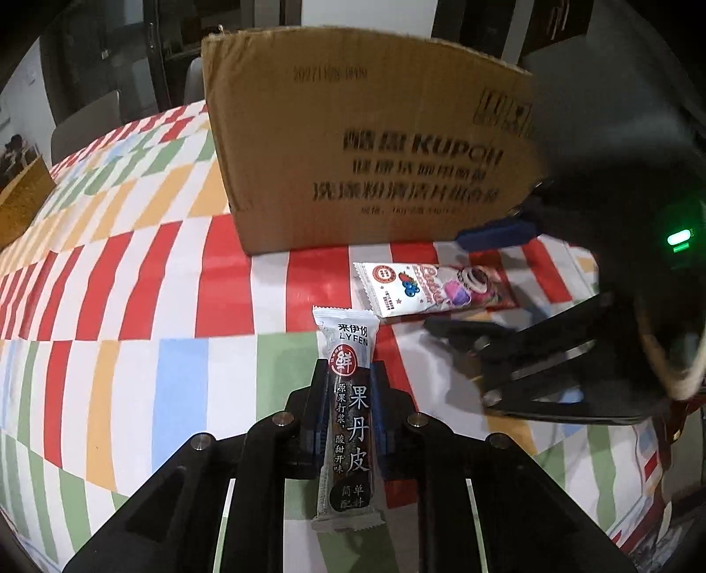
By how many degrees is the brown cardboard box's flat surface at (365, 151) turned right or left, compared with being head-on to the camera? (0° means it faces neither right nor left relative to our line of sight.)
14 degrees right
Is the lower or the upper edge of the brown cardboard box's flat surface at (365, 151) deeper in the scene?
The lower edge
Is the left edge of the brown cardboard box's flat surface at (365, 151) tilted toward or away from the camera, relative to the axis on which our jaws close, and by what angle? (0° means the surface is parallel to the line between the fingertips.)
9 degrees toward the camera
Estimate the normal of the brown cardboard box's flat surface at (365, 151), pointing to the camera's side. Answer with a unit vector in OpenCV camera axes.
[0.17, 0.84, -0.52]
